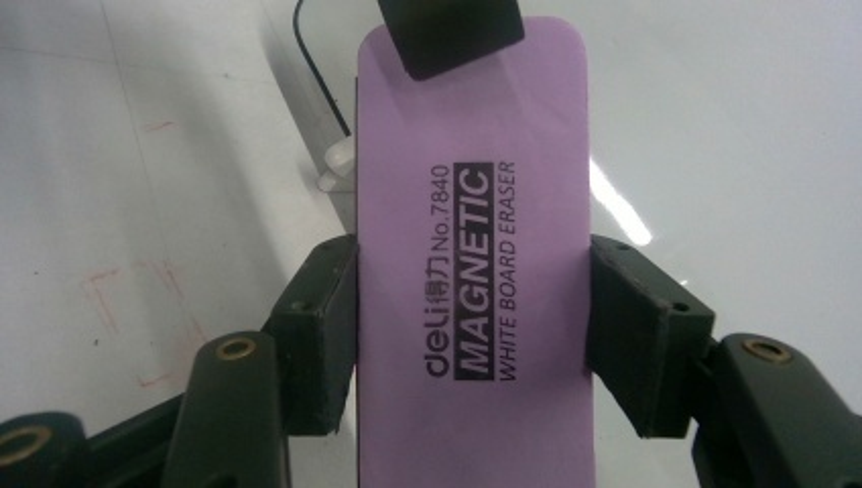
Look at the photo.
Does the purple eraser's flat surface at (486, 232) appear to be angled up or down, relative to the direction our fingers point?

up

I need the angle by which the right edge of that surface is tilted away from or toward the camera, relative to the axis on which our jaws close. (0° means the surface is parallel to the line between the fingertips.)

toward the camera by 3 degrees

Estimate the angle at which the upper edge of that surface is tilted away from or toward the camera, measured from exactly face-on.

0 degrees

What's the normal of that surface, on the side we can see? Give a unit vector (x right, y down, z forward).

(-0.04, 0.02, -1.00)

